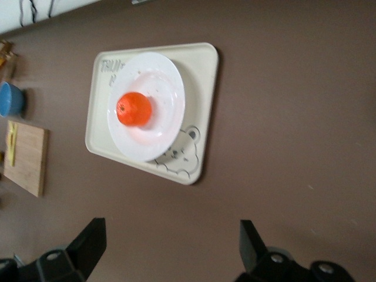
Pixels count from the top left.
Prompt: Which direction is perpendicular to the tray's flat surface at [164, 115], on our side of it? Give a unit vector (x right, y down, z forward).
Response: x=-0.56, y=-0.03, z=-0.82

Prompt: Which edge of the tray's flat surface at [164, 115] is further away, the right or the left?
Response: the left edge

